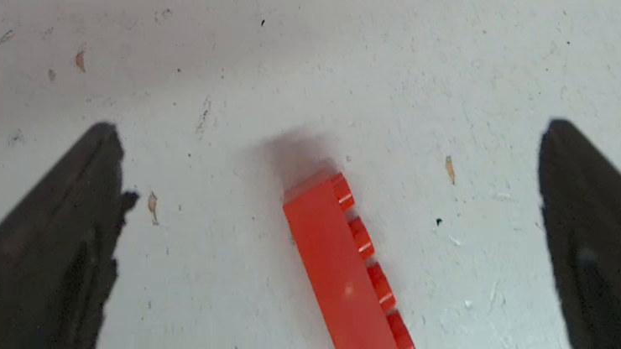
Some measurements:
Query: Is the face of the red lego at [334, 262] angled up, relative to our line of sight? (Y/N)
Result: N
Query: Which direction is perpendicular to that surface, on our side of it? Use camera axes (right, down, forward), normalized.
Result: [0.05, 0.09, -0.99]
